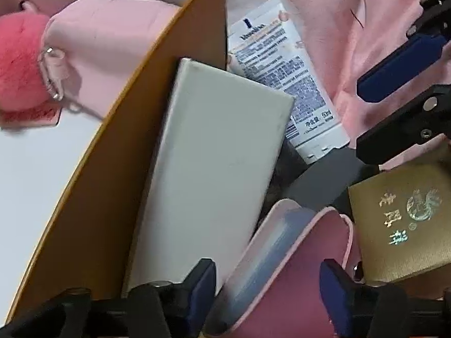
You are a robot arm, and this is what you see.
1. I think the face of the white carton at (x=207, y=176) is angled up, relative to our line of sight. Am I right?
no
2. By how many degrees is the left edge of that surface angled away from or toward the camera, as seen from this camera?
16 degrees toward the camera
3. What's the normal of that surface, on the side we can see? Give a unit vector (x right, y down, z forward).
(0.31, 0.19, -0.93)
